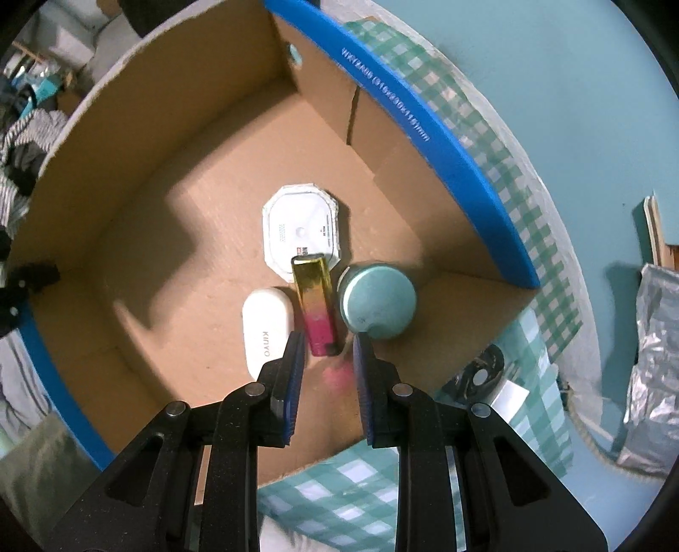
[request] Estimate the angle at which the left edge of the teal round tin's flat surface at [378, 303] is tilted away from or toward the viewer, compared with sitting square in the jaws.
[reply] away by 1°
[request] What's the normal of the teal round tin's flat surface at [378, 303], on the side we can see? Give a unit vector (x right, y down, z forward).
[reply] (0.03, 0.05, -1.00)
